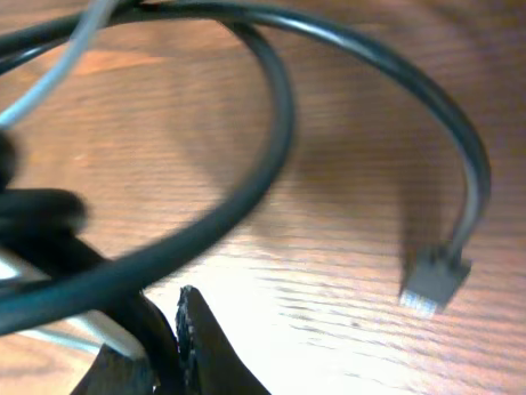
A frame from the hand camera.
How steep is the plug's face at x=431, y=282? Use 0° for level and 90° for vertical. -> 4°.
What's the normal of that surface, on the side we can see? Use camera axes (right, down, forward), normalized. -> [-0.20, 0.01, -0.98]
